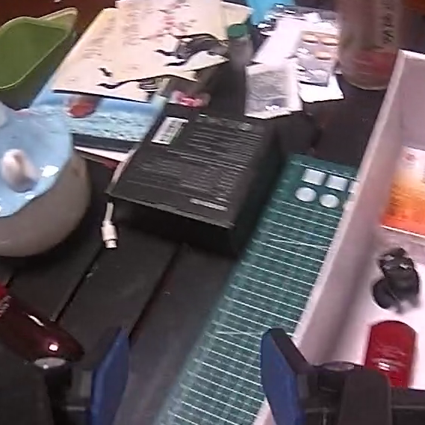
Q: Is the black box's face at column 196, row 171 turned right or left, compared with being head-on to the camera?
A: Left
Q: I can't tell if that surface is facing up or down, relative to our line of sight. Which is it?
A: Up
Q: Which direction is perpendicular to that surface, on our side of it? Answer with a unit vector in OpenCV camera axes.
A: x=-0.18, y=-0.58, z=-0.79
